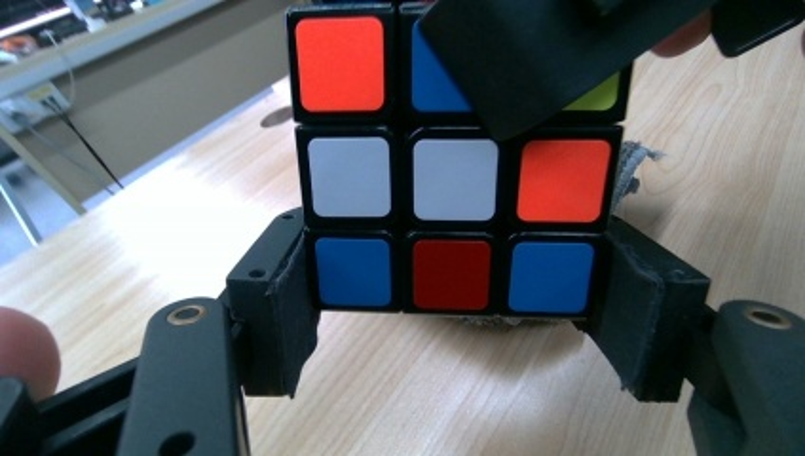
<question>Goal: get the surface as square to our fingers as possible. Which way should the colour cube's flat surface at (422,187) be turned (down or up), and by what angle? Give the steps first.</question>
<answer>Normal (right, down, forward): x=-0.12, y=0.32, z=-0.94
Fingers: x=0.00, y=-0.32, z=0.95
Result: turn it up by 1 degree</answer>
